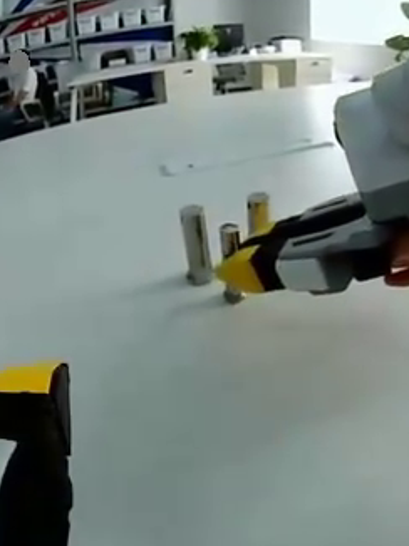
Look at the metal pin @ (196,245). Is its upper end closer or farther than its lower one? closer
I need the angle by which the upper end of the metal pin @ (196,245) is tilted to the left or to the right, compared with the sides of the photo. 8° to the left
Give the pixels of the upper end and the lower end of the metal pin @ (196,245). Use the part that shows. (190,205) and (202,285)
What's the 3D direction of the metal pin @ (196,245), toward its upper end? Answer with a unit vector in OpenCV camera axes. x=-0.12, y=-0.80, z=-0.59
